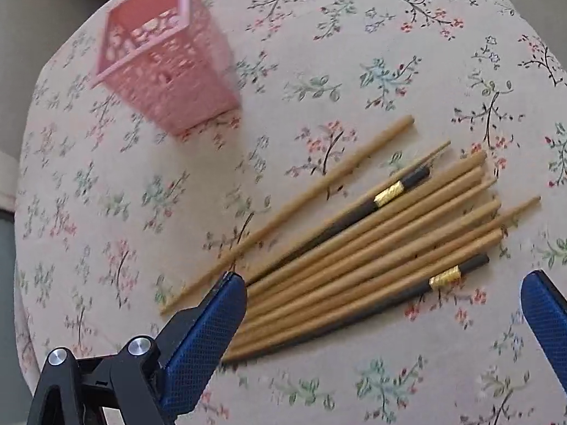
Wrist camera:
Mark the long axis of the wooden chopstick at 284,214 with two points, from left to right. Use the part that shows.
161,314 and 412,116
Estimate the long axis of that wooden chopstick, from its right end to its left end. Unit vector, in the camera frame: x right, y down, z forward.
x=-0.78, y=0.61, z=0.14
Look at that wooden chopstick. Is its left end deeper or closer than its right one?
deeper
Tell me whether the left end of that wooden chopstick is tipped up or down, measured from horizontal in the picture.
down
